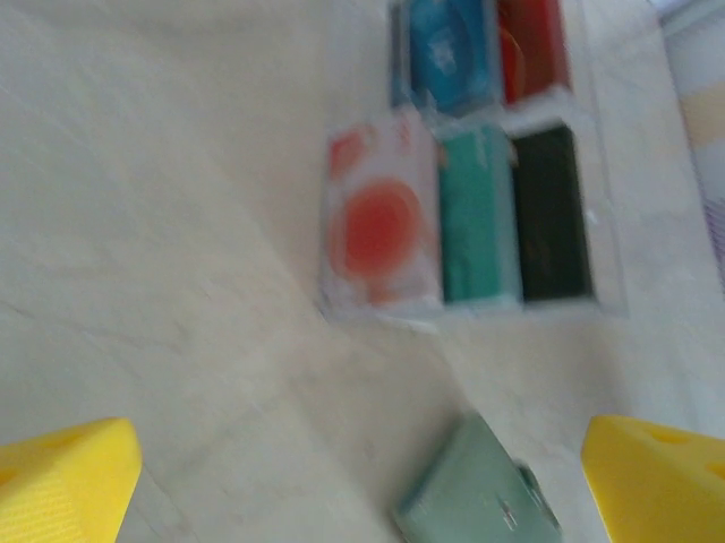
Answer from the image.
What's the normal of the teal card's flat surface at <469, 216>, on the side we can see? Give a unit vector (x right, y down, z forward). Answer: (-0.54, -0.23, -0.81)
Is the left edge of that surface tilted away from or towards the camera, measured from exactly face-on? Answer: Away.
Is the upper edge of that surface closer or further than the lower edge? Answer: Further.
